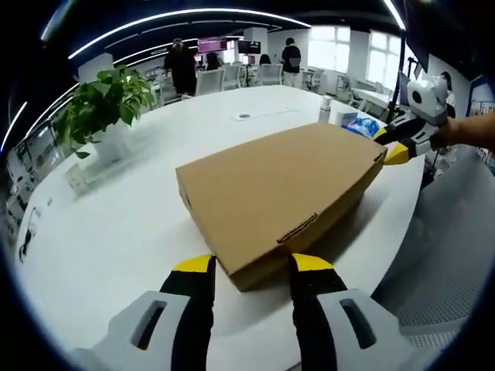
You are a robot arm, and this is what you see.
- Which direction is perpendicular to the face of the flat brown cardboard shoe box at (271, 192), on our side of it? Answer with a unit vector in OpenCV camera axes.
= (-0.08, -0.75, -0.66)
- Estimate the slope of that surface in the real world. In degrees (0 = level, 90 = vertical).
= 3 deg
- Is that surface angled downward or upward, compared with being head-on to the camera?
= up
